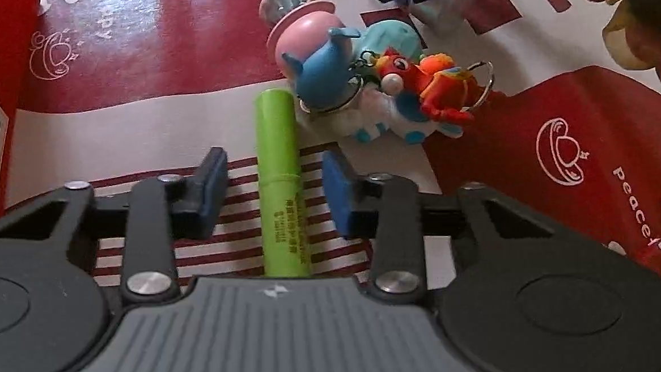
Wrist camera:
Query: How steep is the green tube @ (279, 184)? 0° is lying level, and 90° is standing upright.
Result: 2 deg
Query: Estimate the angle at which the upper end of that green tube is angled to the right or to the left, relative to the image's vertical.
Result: To the left by 4 deg
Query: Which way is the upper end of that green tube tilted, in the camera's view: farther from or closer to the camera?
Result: Farther from the camera
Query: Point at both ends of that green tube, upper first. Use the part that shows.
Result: (272, 88) and (286, 278)
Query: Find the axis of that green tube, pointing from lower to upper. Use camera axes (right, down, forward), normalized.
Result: [-0.13, -0.92, 0.37]
